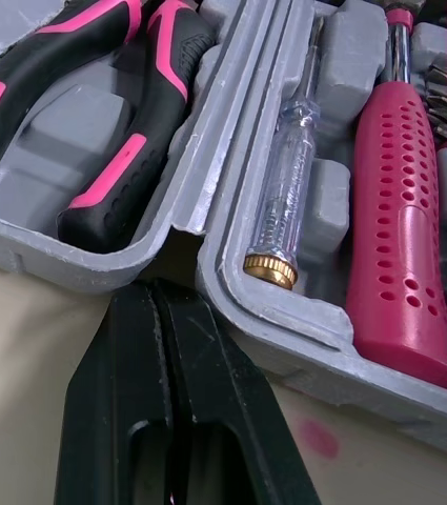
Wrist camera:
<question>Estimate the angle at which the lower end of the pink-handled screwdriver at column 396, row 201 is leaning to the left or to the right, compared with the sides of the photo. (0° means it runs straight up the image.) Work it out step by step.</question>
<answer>Ends: lower column 400, row 381; upper column 390, row 9
Result: 2° to the right.</answer>
